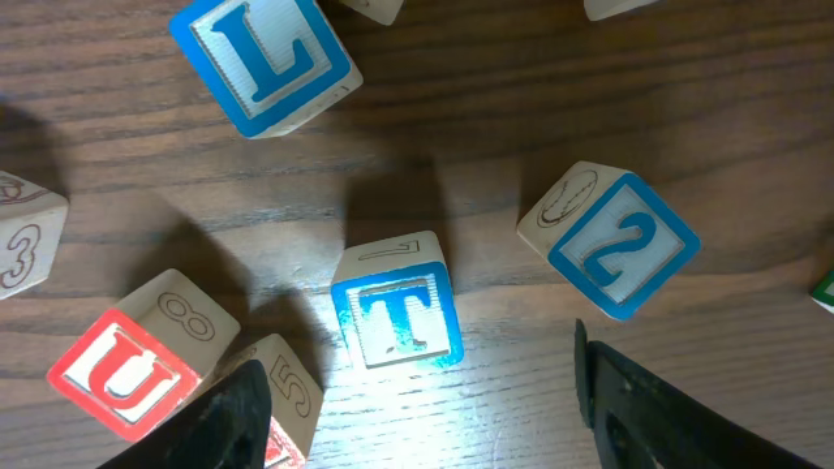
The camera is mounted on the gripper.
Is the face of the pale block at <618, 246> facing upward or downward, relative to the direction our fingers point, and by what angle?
11° up

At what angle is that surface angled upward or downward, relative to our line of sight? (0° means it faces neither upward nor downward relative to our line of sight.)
17° down

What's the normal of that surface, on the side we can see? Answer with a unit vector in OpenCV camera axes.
[0.01, 0.24, -0.97]

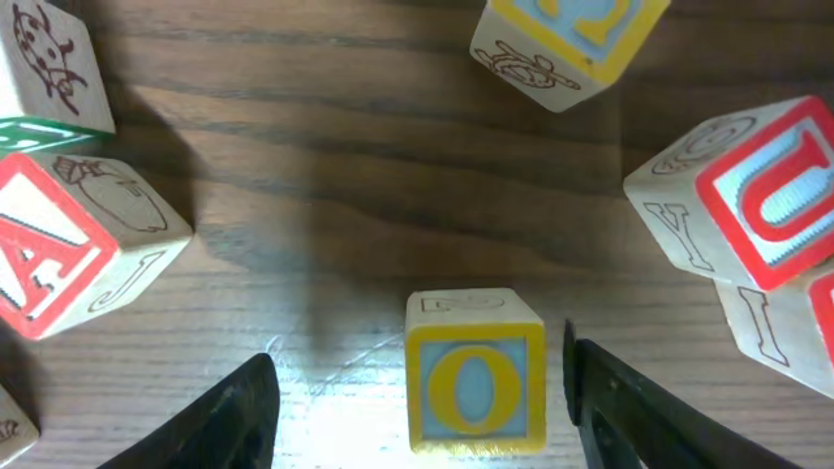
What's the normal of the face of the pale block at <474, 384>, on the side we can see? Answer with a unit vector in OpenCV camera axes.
[-0.02, 0.10, -1.00]

